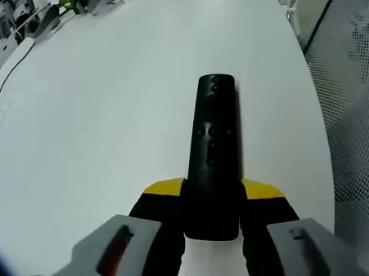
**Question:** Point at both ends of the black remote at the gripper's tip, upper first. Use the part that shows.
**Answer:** (216,74) and (210,240)

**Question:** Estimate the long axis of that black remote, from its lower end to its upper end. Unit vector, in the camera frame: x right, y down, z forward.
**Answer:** x=0.12, y=-0.93, z=0.36

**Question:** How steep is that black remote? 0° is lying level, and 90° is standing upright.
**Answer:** 3°.

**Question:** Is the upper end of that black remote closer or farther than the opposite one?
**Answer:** Farther.

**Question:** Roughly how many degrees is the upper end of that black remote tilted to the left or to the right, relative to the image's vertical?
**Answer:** 2° right.

